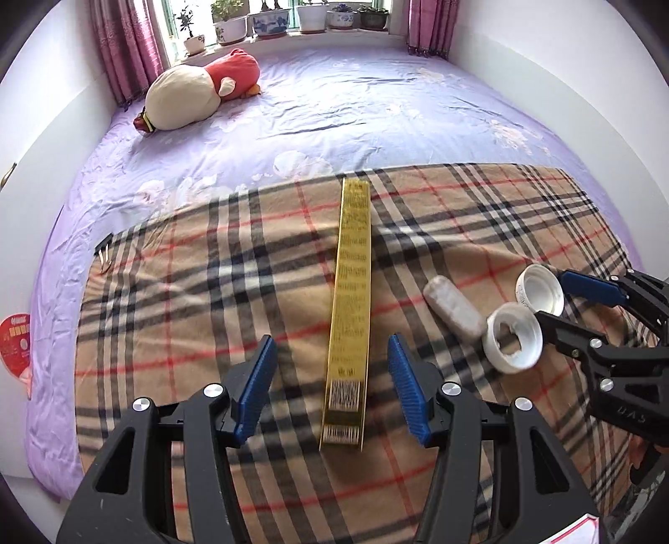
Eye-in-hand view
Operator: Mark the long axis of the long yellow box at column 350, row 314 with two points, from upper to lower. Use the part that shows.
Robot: column 355, row 178 and column 342, row 450
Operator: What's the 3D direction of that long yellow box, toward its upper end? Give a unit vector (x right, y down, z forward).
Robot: [0.07, -0.87, 0.49]
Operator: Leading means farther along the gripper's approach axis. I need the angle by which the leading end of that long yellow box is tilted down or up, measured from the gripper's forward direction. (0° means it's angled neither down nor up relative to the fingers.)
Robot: 46 degrees up.
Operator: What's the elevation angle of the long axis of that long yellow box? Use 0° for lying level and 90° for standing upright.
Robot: 1 degree.
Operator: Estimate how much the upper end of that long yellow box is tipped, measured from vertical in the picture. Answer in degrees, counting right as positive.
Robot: 3
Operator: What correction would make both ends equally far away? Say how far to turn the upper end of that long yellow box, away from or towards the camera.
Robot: Turn it 27 degrees towards the camera.
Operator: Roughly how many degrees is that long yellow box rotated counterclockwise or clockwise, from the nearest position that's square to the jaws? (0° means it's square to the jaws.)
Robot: 6 degrees clockwise.
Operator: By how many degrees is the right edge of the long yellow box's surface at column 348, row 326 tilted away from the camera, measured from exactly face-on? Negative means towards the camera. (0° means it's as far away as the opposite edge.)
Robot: 5
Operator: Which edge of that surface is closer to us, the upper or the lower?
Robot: Lower.
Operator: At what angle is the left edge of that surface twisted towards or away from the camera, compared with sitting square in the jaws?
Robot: 1 degree towards.
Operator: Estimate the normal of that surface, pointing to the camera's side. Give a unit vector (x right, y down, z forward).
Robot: [0.03, -0.49, -0.87]
